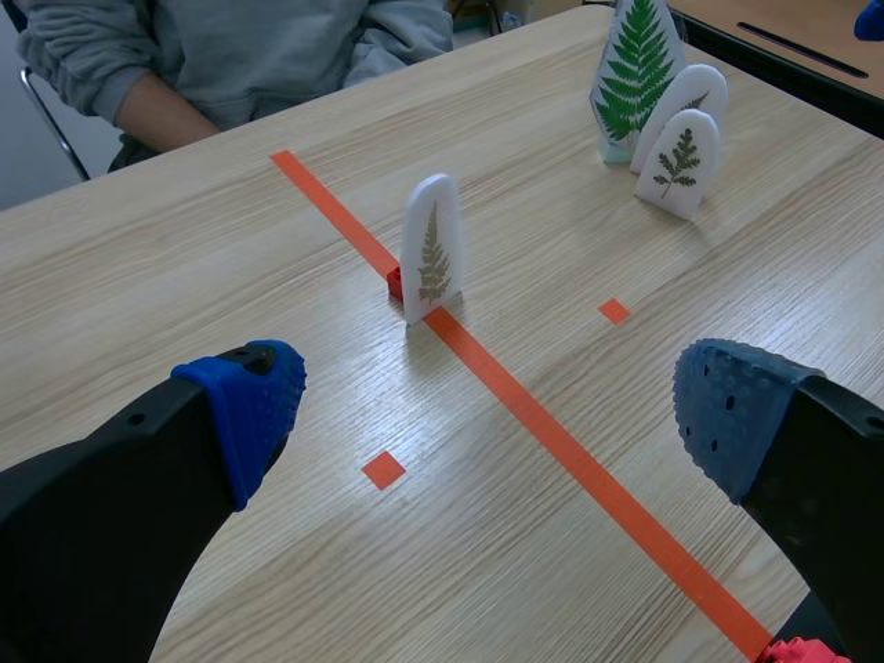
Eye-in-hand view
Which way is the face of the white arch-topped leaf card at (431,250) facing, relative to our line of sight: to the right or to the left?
To the right
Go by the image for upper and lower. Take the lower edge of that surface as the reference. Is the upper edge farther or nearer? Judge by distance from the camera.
Nearer
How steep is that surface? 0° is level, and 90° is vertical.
85°
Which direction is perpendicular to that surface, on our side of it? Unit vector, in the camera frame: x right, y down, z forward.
(0.71, 0.52, -0.48)
